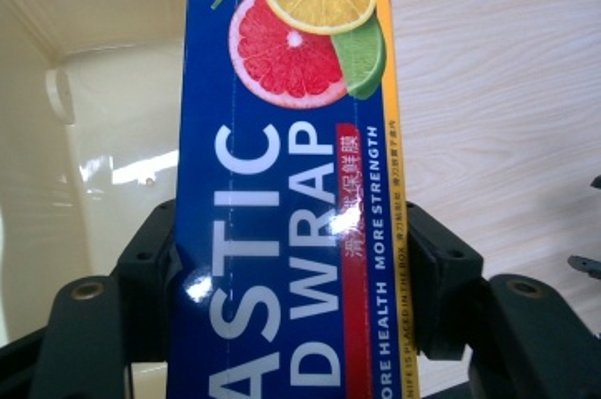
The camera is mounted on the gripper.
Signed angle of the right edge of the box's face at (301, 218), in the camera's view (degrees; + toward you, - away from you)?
-8
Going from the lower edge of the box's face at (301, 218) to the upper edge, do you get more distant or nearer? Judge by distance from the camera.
more distant
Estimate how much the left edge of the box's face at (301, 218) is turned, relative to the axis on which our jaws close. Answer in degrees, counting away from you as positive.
0
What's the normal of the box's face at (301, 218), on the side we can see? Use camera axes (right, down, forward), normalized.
x=0.14, y=-0.20, z=-0.97
